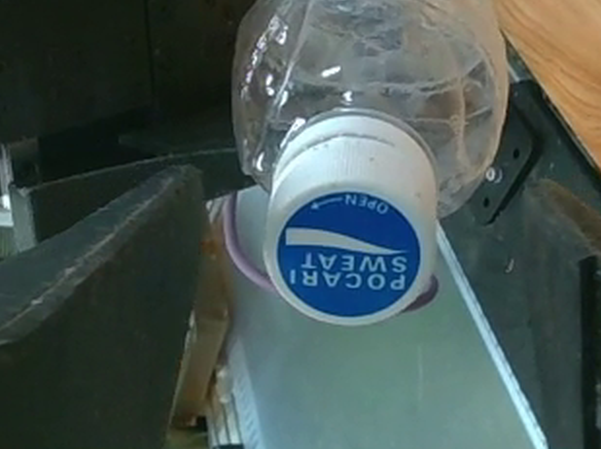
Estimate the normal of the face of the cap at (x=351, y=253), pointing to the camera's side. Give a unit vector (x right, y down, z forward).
x=-0.09, y=0.44, z=-0.89
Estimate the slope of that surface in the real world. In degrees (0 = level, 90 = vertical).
66°
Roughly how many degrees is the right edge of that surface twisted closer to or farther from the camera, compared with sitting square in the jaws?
1° farther from the camera
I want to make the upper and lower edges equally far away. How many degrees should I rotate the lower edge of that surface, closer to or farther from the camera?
turn it 28° closer to the camera
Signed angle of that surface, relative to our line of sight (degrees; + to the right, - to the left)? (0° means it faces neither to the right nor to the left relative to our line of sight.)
-2
